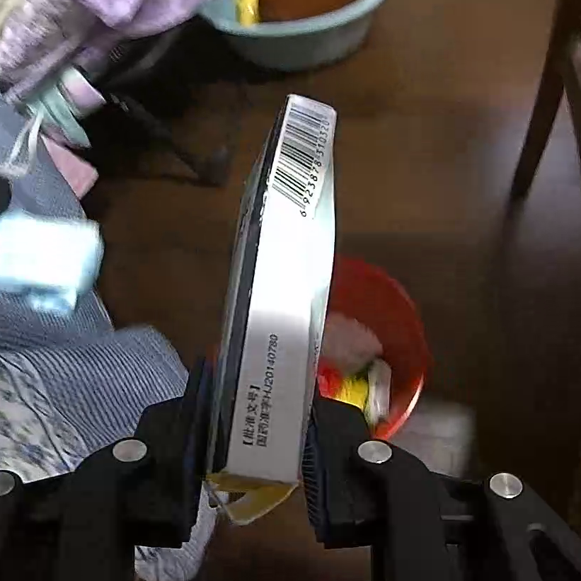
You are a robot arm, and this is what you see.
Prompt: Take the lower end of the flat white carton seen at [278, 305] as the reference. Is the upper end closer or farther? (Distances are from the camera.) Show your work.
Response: Ends: upper [309, 97]; lower [242, 511]
Axis, lower to upper (right, down, forward): (0.14, -0.92, 0.37)
Result: Farther.

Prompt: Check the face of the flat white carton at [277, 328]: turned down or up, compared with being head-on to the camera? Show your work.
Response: Normal (right, down, forward): (0.30, -0.33, -0.90)
Result: Up.

